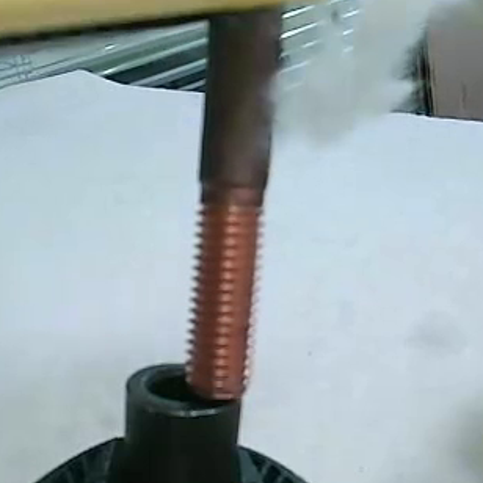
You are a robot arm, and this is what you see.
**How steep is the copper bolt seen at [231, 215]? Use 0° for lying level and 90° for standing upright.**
73°

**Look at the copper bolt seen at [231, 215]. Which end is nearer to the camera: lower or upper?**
upper

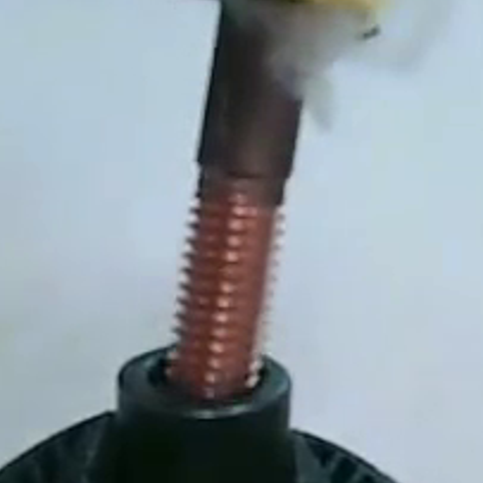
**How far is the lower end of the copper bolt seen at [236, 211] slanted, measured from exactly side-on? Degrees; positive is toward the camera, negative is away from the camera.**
-7

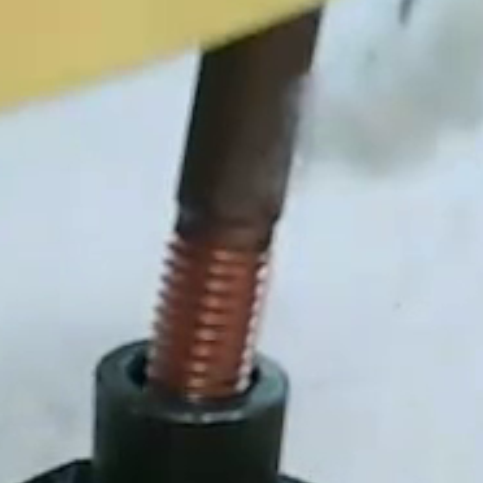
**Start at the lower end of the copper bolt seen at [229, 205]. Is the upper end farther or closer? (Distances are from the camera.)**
closer

